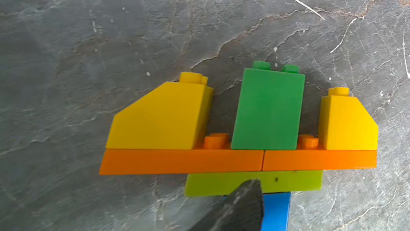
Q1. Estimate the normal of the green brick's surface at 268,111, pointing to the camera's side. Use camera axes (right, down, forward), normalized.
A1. (-0.16, 0.01, -0.99)

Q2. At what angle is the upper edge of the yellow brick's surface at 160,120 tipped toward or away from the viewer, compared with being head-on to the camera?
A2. 2 degrees away from the viewer

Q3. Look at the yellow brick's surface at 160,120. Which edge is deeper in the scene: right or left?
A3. the left edge

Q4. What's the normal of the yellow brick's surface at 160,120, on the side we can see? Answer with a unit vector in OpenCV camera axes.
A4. (-0.15, -0.03, -0.99)

